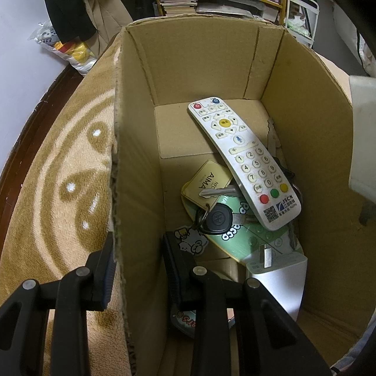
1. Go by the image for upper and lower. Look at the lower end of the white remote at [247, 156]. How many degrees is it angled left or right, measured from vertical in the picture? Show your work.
Ends: lower [285, 224]; upper [197, 96]
Result: right by 35 degrees
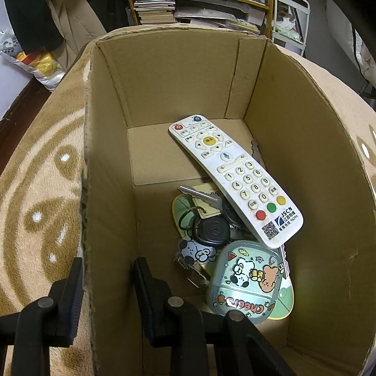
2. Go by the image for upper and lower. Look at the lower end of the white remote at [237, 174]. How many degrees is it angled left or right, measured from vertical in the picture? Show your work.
Ends: lower [285, 242]; upper [179, 115]
Result: right by 40 degrees
